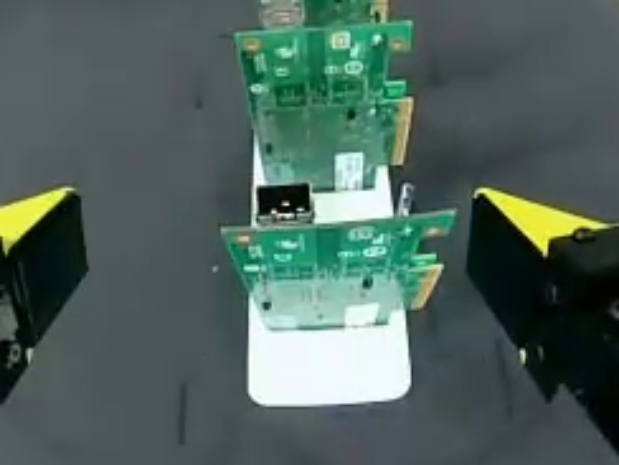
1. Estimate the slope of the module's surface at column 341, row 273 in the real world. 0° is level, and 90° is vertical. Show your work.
Normal (right, down, forward): (0.02, 0.91, -0.42)
Up: (-0.06, -0.40, -0.91)
Result: 89 deg
